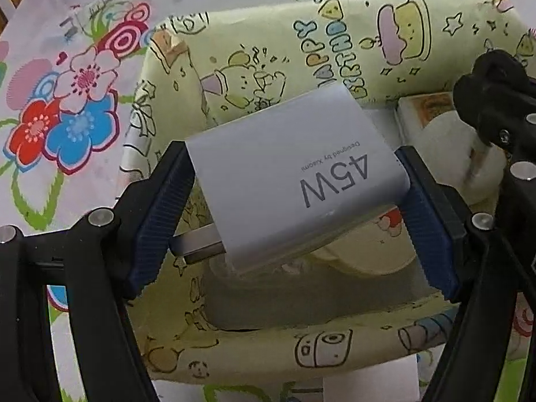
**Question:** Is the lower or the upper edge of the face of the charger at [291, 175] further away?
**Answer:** Upper

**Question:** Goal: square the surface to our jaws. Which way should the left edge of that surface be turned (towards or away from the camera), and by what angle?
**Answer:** 0 degrees

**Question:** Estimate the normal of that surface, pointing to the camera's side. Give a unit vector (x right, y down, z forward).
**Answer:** x=-0.04, y=-0.28, z=-0.96

